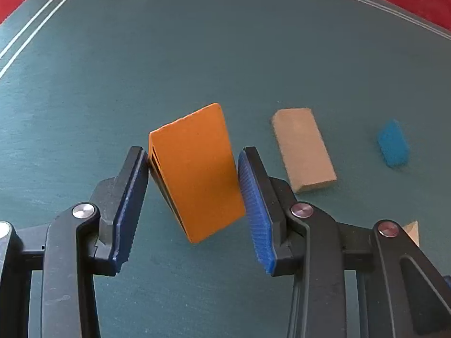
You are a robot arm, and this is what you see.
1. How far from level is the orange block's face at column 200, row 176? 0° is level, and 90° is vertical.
52°.
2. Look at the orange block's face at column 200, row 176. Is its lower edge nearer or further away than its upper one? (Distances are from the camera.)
Further away.
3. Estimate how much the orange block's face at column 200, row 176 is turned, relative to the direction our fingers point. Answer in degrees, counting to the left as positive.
-21
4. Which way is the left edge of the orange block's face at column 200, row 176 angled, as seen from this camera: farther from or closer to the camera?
Closer to the camera.
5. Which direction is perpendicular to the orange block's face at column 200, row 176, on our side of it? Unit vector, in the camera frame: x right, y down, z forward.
x=0.45, y=0.40, z=-0.80
